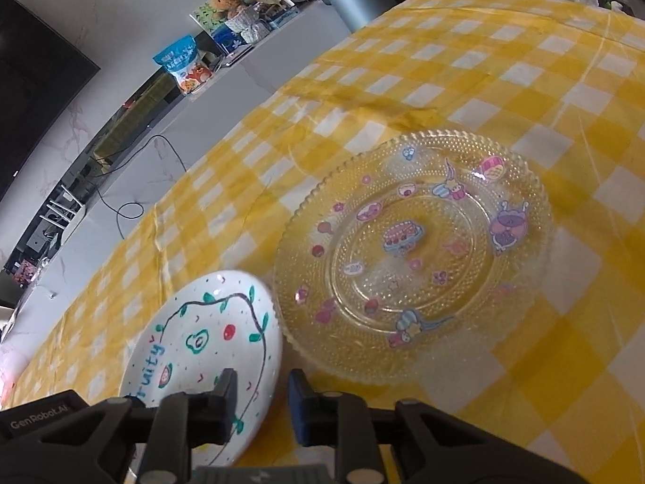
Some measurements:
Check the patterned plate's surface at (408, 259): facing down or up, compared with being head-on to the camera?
up
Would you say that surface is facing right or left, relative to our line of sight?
left
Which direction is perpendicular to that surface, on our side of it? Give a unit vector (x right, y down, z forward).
x=-0.49, y=-0.58, z=-0.65
